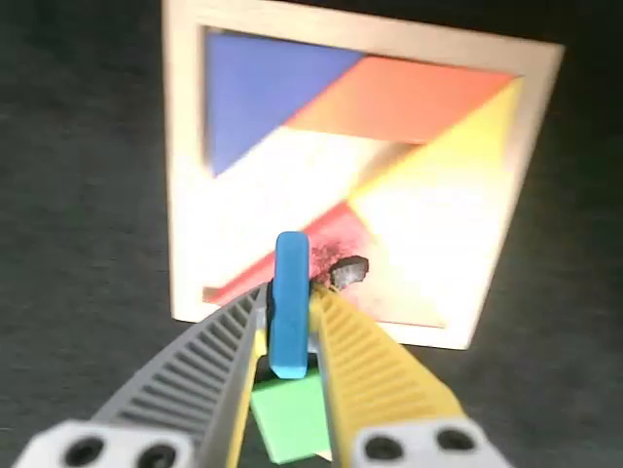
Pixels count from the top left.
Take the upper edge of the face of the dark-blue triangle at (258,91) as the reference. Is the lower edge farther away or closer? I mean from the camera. farther away
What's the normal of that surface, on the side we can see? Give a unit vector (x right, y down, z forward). [0.04, 0.49, -0.87]
